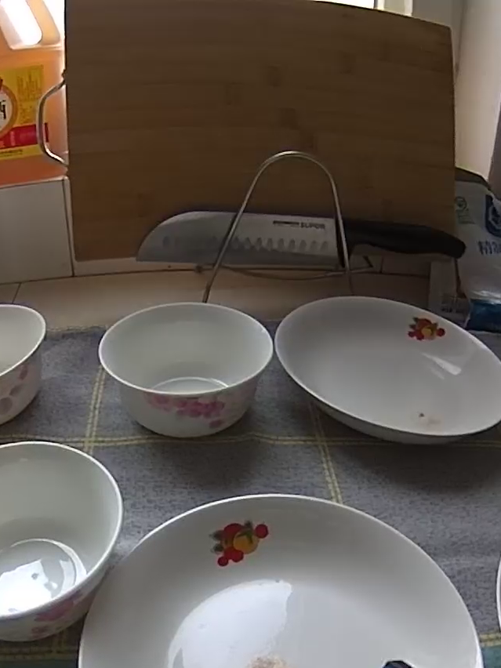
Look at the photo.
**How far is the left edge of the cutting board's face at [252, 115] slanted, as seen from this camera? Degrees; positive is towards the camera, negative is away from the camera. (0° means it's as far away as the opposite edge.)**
12

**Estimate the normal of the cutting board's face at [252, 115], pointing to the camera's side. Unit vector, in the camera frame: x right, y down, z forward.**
[0.20, 0.21, -0.96]

